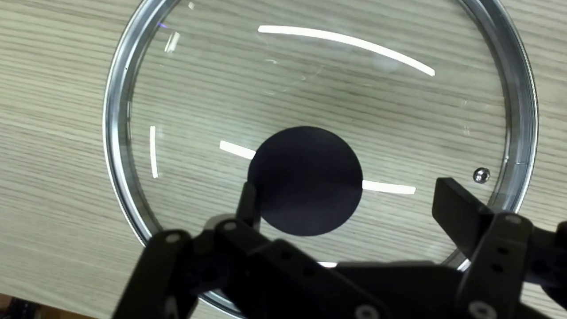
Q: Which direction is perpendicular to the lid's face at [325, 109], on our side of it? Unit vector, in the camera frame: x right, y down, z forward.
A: x=-0.08, y=0.27, z=-0.96
